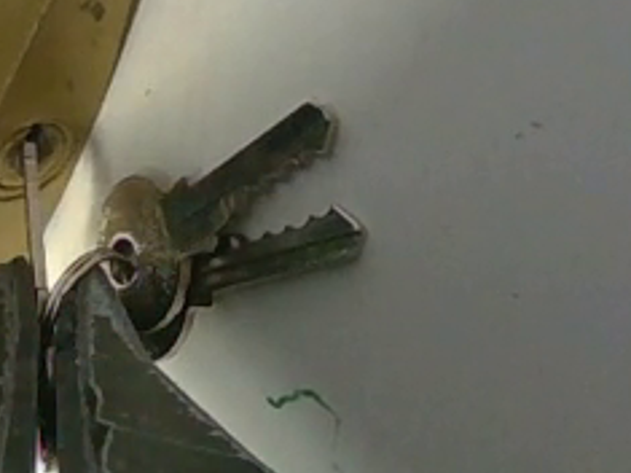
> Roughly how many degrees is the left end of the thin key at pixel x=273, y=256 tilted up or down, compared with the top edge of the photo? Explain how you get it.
Ends: left x=182, y=279; right x=366, y=232
Result: Down by 14 degrees.
